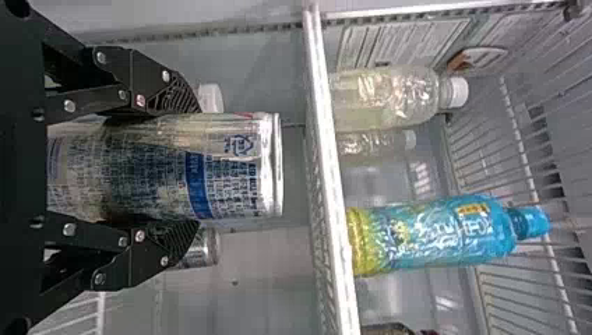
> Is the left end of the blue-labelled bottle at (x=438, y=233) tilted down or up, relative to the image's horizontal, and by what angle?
6 degrees down
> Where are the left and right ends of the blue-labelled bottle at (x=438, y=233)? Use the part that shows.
(x=349, y=242) and (x=549, y=222)
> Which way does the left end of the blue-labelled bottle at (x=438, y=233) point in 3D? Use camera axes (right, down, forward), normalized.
(-1.00, 0.08, -0.04)
